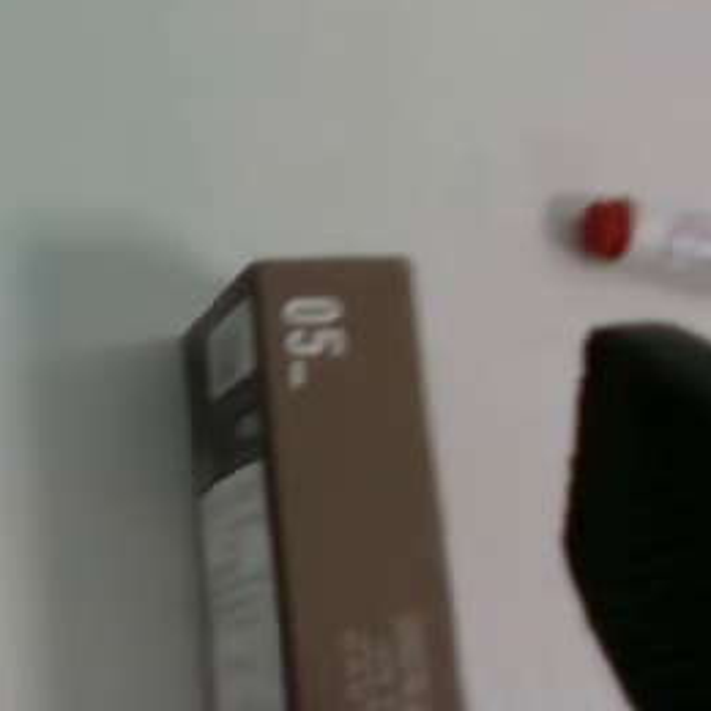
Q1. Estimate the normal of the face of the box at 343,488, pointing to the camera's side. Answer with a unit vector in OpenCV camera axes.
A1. x=0.28, y=-0.17, z=-0.95

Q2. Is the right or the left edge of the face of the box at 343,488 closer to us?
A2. the left edge

